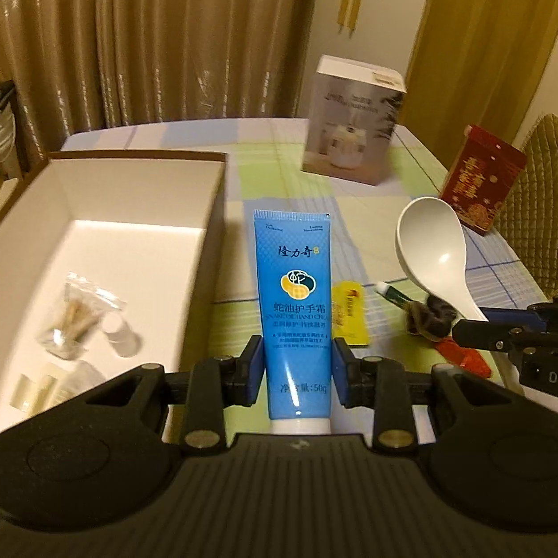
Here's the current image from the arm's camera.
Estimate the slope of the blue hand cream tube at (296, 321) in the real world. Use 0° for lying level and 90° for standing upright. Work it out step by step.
Ends: upper (290, 208); lower (302, 434)
Axis, lower to upper (right, down, forward): x=-0.04, y=-0.97, z=0.22
Up: x=0.10, y=-0.62, z=-0.78
Result: 25°
